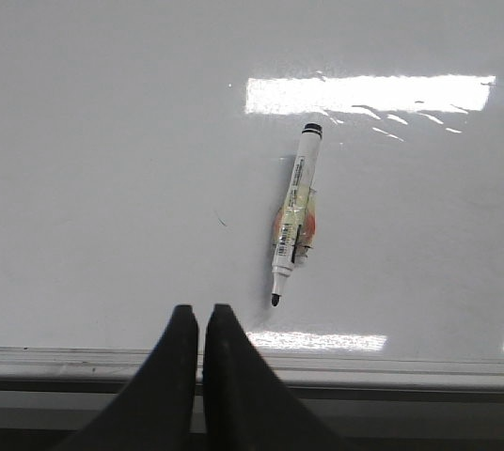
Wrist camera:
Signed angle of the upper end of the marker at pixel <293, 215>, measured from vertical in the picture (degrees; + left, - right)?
-13

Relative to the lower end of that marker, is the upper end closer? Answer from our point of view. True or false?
false

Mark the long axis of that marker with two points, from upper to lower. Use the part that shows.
<314, 123> and <273, 305>

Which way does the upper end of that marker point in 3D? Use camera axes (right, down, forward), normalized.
[0.23, -0.92, 0.31]

